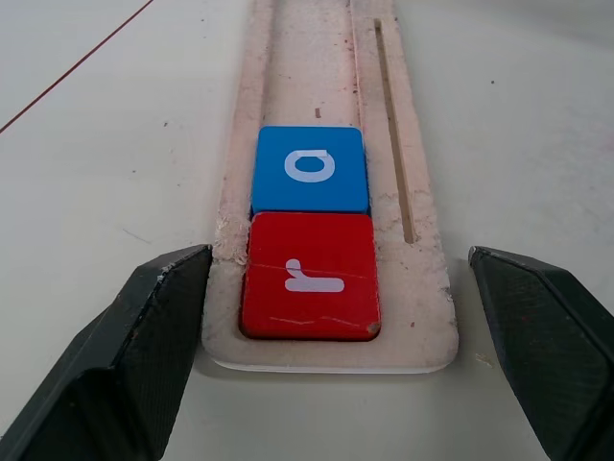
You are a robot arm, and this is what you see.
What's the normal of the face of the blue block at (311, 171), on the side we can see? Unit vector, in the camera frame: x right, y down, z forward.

(0.01, -0.53, -0.85)

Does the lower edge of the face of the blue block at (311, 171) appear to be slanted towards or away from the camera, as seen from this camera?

Towards

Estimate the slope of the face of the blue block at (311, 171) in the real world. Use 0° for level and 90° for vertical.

2 degrees

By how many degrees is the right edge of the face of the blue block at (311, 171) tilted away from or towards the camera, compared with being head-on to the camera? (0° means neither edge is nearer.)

1 degree away

